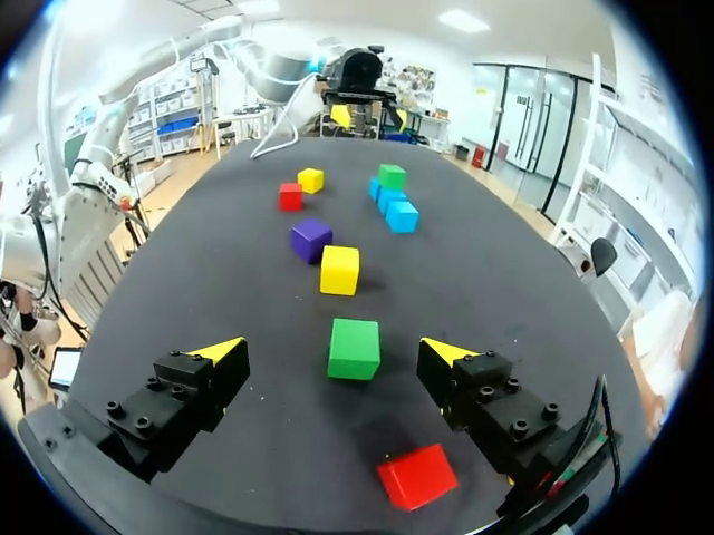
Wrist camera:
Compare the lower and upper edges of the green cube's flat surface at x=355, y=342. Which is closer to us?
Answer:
the lower edge
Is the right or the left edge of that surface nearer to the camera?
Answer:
the left edge
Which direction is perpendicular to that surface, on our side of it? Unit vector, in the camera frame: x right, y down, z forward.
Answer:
(0.12, -0.74, -0.66)
